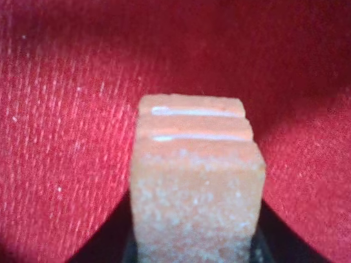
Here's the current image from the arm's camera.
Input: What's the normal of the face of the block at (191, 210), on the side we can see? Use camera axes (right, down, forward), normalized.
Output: x=0.03, y=0.47, z=-0.88
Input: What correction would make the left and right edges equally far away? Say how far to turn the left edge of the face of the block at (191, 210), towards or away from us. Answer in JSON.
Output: {"turn": "away", "degrees": 4}
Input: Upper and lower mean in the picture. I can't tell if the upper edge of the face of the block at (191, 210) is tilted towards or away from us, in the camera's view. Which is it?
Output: towards
